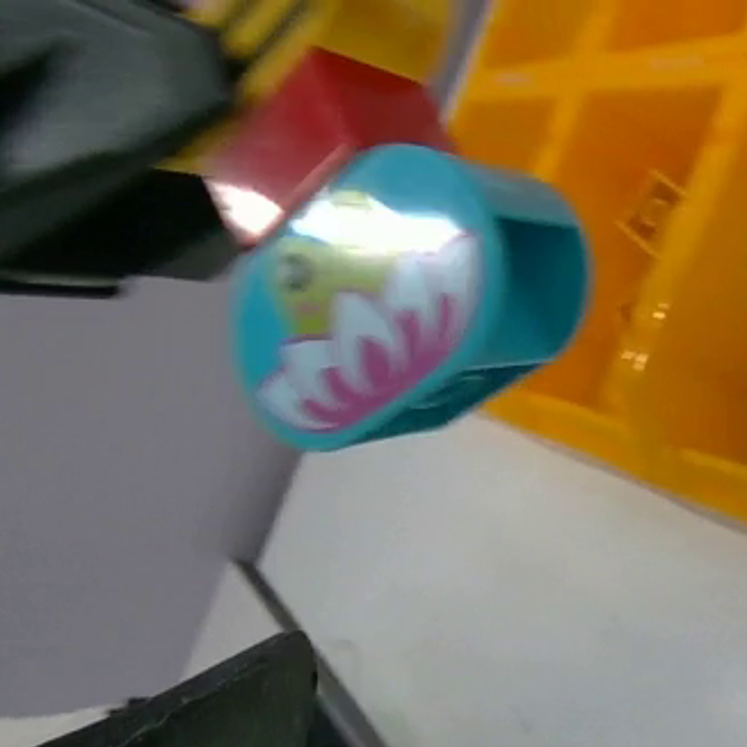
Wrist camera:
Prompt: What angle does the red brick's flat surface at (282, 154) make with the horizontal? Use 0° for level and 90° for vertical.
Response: 32 degrees

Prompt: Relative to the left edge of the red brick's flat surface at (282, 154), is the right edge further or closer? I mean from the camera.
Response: closer

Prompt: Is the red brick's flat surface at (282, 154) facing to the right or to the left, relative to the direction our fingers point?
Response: to the left

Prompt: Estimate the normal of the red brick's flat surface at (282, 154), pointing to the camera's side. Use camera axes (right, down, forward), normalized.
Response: [-0.63, 0.06, -0.77]

